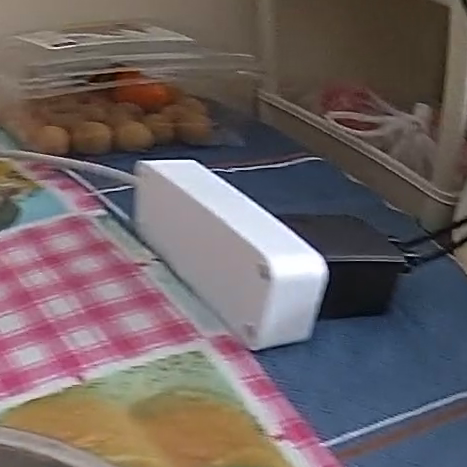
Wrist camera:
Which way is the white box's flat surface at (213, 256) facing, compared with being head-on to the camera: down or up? down
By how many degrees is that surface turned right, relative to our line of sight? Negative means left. -57
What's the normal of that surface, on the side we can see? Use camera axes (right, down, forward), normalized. [-0.82, 0.09, -0.57]
